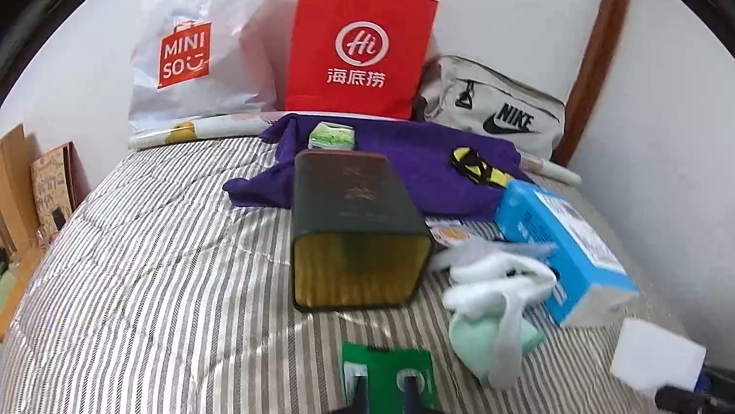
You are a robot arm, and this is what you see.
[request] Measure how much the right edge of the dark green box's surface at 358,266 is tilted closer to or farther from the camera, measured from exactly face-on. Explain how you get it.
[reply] Normal (right, down, forward): [0.16, 0.52, -0.84]
Result: farther by 11°
